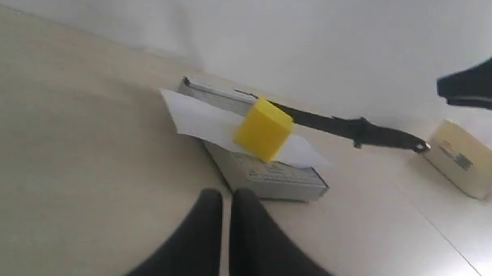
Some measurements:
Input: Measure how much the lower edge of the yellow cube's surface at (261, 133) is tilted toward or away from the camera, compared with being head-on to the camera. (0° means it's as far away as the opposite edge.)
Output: 22 degrees away
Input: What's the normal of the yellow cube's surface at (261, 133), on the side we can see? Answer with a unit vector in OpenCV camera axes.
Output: [-0.19, 0.38, -0.90]
